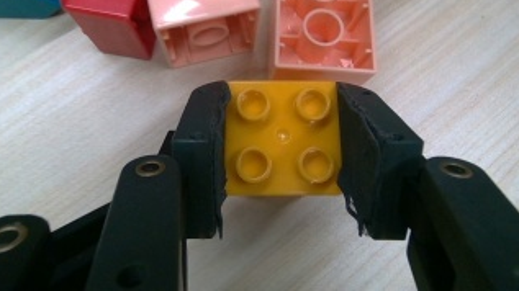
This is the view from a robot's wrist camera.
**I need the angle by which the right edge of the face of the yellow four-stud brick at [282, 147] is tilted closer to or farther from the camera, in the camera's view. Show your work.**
Normal (right, down, forward): (0.01, -0.10, -0.99)
Result: farther from the camera by 4°

